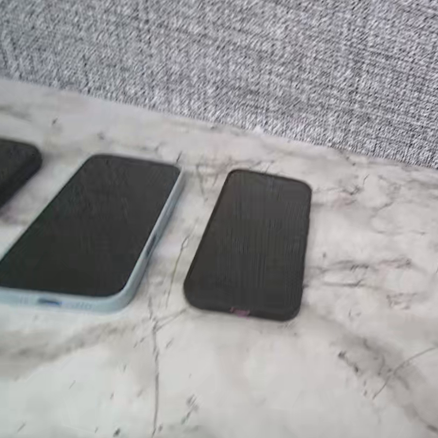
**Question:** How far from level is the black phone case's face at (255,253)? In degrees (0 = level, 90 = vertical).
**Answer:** 2 degrees.

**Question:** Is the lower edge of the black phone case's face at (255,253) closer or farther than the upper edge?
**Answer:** Closer.

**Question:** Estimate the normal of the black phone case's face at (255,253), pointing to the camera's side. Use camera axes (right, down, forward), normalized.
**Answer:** [-0.01, -0.80, -0.60]

